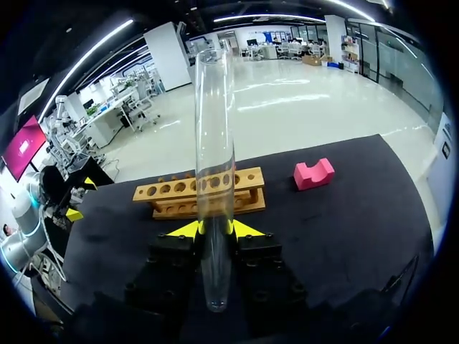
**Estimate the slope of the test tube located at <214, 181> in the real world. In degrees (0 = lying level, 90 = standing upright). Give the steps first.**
Ends: lower <217, 312>; upper <214, 49>
Axis, upper to lower (right, down, forward): x=0.02, y=1.00, z=-0.06
Up: x=-0.18, y=-0.65, z=-0.73
Result: 38°

